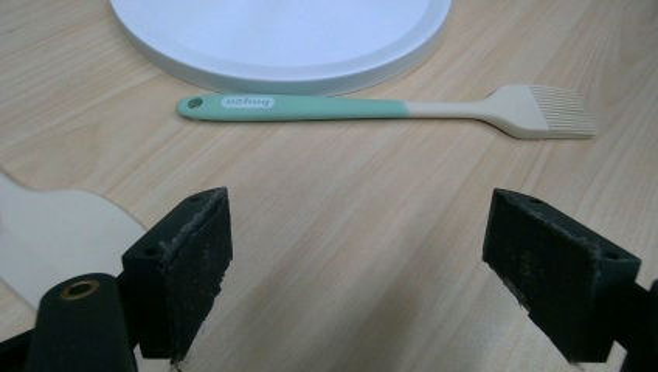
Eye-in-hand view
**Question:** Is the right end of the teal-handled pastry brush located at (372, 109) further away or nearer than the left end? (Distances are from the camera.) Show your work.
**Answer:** Ends: right (599, 112); left (176, 108)
Axis, left to right (right, down, forward): x=1.00, y=-0.01, z=0.08
Result: Further away

